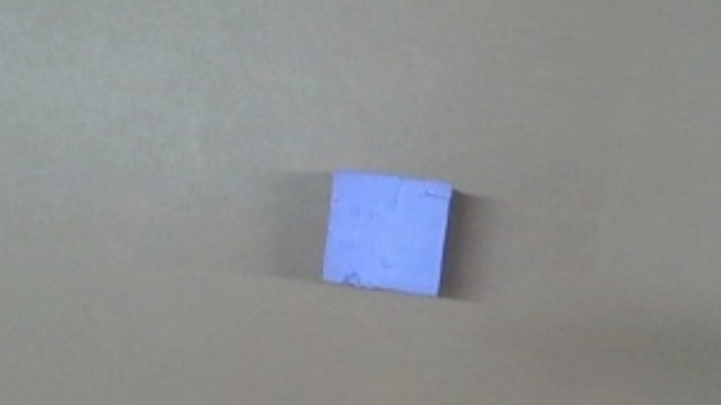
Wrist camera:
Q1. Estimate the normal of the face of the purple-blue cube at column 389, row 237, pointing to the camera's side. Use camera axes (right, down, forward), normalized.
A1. [-0.05, 0.00, -1.00]

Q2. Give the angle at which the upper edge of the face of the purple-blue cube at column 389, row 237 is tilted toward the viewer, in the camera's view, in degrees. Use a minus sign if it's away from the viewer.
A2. 2

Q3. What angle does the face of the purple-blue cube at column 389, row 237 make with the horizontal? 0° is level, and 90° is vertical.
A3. 2°.

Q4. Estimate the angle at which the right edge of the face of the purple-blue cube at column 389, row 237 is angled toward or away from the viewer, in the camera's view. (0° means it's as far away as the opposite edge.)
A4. 1° toward.

